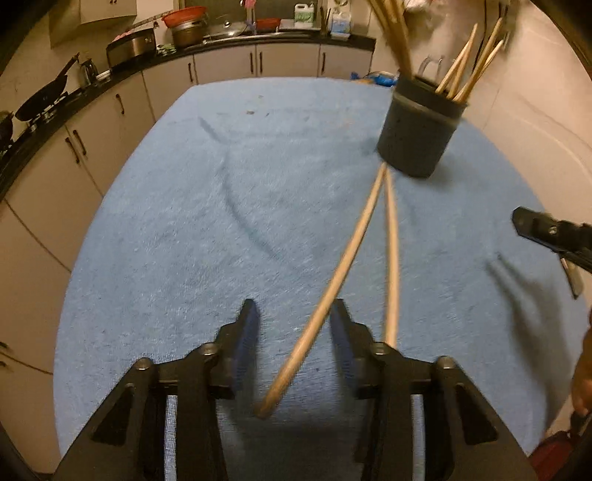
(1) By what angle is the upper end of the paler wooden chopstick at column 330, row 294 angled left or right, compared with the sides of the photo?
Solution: 27° right.
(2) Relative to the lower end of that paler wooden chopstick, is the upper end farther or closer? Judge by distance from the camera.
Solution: Farther.
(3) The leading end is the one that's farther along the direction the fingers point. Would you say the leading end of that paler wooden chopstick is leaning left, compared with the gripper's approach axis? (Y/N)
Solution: N
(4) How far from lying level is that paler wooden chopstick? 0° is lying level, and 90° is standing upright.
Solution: 0°.
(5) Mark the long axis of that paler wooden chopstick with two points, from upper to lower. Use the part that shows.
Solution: column 386, row 164 and column 260, row 417
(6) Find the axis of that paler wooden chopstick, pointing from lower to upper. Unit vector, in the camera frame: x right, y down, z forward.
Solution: [0.47, -0.70, 0.54]
